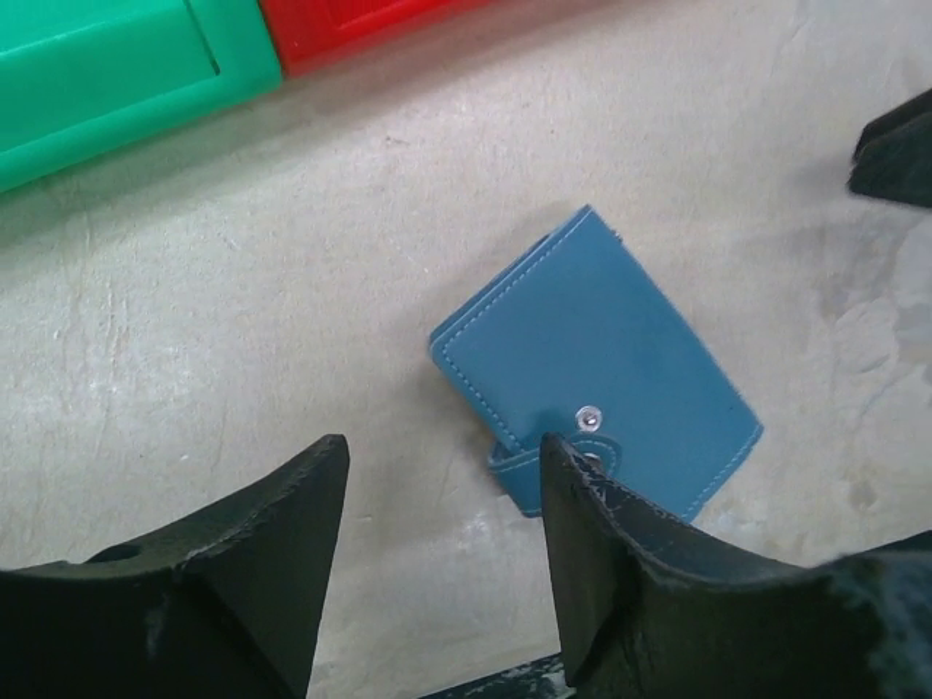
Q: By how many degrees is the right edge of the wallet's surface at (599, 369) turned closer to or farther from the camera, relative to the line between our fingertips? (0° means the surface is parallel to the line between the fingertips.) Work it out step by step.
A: Normal (right, down, forward): x=0.27, y=-0.07, z=-0.96
Line between the fingertips: x=1.00, y=0.00, z=0.00
Result: 16 deg farther.
